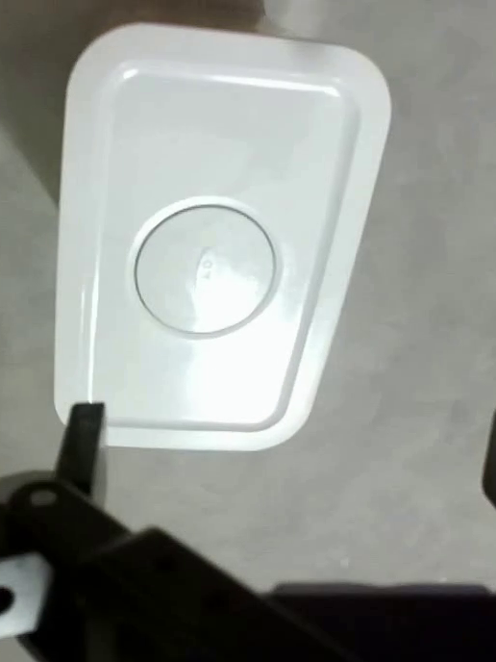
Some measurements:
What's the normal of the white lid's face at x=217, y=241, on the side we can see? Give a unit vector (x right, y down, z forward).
x=0.18, y=0.51, z=-0.84
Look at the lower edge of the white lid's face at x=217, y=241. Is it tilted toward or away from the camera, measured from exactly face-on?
away from the camera
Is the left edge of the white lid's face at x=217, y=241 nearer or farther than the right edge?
nearer
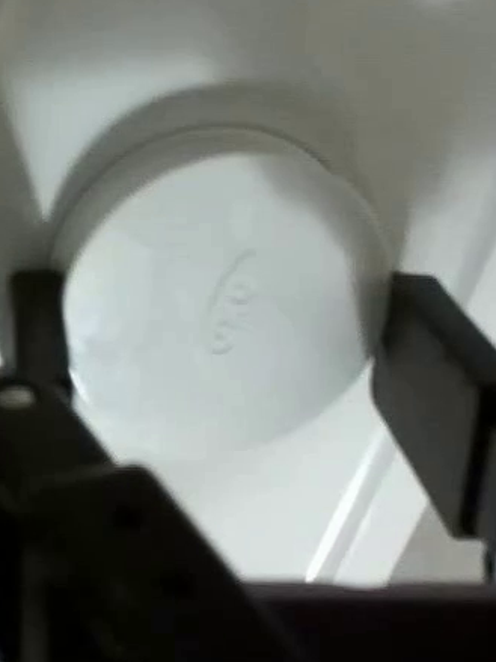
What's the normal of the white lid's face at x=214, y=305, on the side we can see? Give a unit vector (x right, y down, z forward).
x=0.27, y=0.45, z=-0.85
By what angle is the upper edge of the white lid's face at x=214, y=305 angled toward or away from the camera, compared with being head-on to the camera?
26° toward the camera
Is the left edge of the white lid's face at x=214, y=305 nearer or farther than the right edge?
nearer
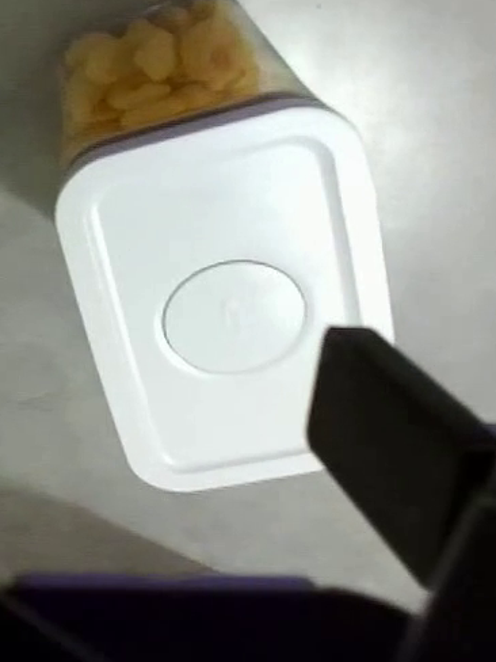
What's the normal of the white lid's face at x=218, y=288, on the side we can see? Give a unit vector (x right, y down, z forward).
x=0.20, y=0.57, z=-0.79
